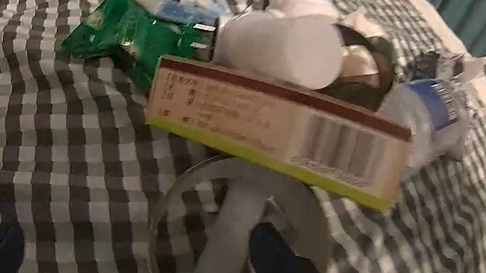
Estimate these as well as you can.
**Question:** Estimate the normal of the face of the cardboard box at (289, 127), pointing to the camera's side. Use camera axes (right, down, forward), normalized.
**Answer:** [-0.25, 0.03, -0.97]

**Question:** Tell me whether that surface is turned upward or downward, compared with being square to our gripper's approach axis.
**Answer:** Up.

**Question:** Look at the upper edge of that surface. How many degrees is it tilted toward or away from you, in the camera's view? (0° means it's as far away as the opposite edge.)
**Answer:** 0°.

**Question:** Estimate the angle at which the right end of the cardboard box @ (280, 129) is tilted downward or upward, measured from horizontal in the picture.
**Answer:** 20° down.

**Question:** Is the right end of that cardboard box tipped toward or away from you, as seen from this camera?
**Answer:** Toward.

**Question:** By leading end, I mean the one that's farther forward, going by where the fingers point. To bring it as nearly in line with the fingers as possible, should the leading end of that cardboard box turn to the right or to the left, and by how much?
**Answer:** Turn it 53° right.

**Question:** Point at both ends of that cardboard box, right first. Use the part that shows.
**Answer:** (403, 178) and (151, 86)

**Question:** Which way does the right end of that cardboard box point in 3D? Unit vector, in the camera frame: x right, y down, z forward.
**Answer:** [0.92, 0.33, -0.23]

